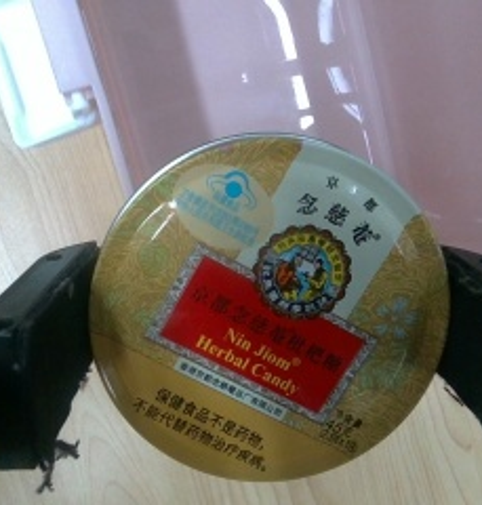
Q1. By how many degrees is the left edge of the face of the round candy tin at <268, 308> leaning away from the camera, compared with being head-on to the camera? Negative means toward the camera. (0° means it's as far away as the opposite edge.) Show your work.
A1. Normal (right, down, forward): (0.05, 0.18, -0.98)
Result: -6

